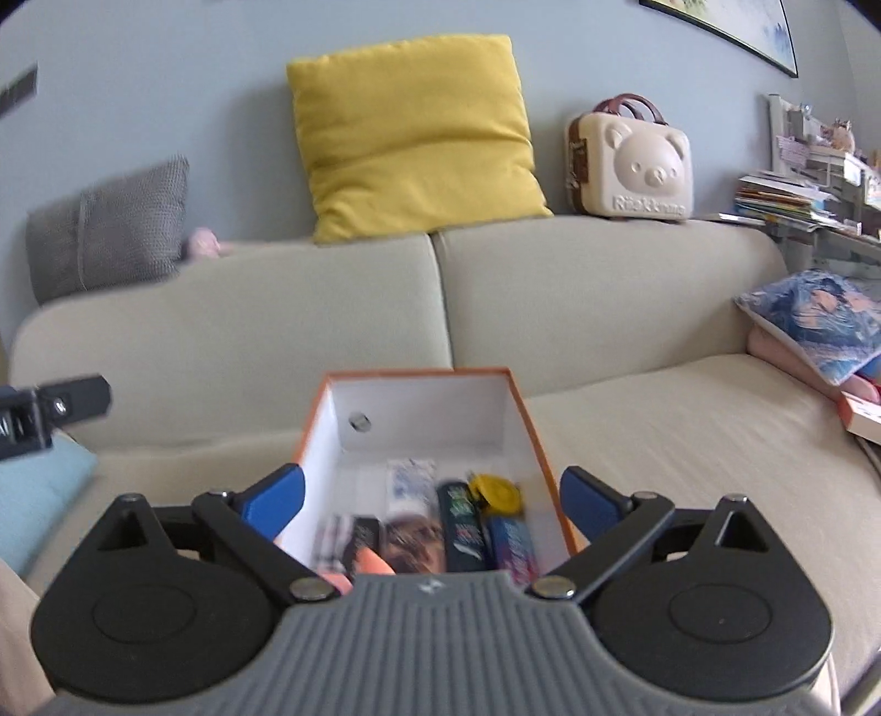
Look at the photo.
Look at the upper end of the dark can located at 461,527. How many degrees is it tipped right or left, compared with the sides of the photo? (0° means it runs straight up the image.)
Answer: left by 10 deg
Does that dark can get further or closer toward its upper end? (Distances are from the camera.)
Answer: further
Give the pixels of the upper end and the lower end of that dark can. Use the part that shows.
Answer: 453,479 and 470,573
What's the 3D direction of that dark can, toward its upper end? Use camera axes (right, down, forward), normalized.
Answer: [-0.09, -0.40, 0.91]
